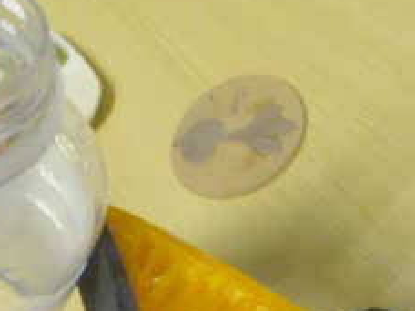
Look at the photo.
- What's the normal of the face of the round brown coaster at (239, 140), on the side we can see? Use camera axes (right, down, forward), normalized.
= (-0.40, -0.39, -0.83)
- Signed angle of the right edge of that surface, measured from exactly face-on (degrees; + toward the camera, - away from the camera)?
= 23
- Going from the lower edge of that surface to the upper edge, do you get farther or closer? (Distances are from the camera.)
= farther
